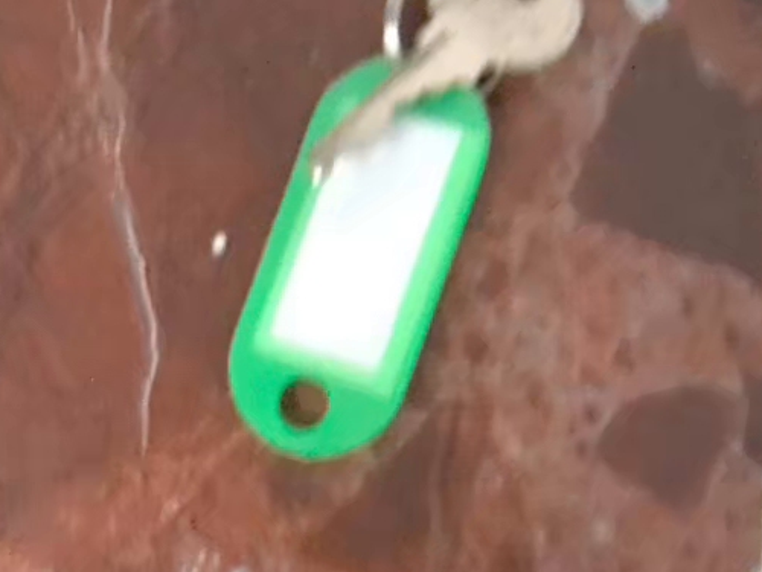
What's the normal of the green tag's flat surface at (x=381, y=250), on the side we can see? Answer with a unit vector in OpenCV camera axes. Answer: [0.08, -0.20, -0.98]
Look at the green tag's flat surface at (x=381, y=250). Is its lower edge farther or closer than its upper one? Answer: Closer
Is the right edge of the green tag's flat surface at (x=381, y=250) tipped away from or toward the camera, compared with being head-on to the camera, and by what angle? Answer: 5 degrees away from the camera
